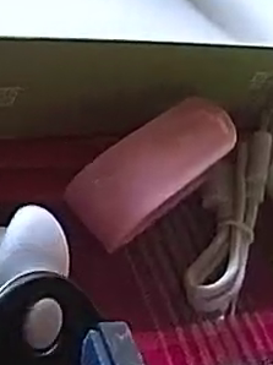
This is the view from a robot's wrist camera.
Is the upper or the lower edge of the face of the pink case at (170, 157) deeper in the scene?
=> upper
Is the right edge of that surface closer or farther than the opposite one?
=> farther
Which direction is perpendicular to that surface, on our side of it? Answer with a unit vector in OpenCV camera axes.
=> (0.42, -0.49, -0.76)
